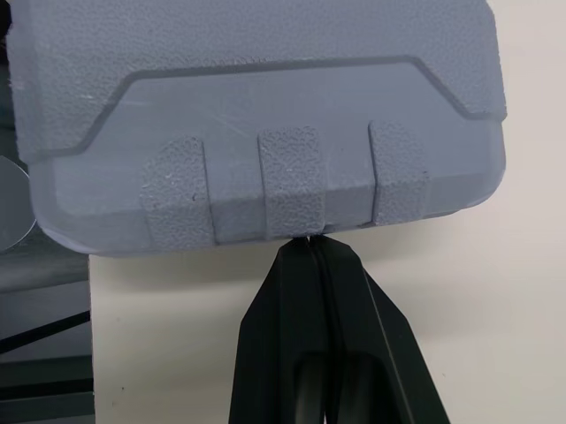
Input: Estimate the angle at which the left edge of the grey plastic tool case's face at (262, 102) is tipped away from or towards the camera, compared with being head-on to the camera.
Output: 3° towards
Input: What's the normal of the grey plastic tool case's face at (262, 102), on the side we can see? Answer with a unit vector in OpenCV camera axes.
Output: x=0.10, y=-0.05, z=-0.99
